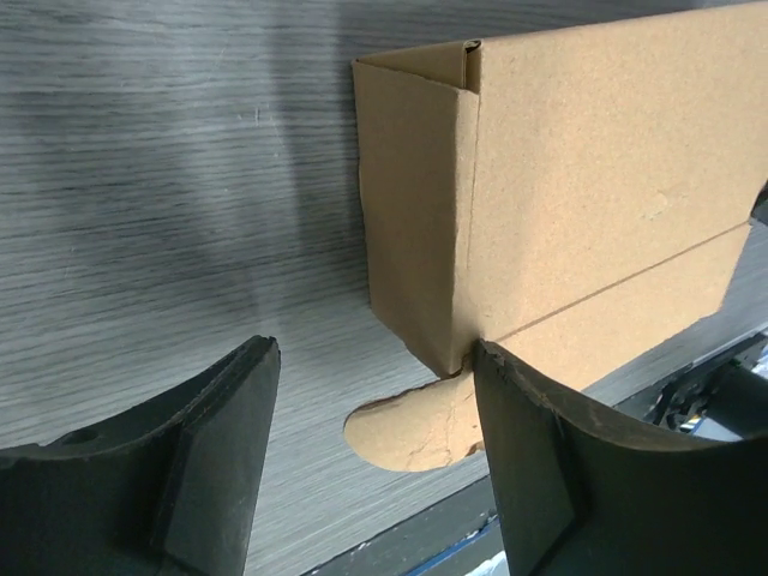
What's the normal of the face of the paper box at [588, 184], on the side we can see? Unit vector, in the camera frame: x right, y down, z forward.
(0.53, 0.42, -0.74)

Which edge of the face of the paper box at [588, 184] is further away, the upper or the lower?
The lower edge.

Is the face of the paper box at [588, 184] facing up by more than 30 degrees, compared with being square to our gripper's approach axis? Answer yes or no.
No.

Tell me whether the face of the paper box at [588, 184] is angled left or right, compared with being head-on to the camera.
Right.

